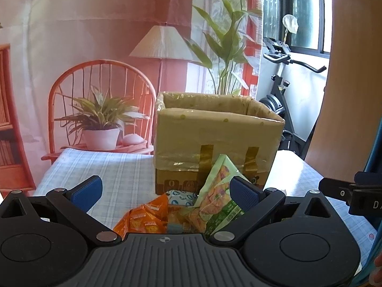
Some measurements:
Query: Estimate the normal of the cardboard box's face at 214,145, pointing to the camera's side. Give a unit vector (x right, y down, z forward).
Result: (0.10, 0.44, -0.89)
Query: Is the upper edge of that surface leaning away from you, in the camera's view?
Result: no
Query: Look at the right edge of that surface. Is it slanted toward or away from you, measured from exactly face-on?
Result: away
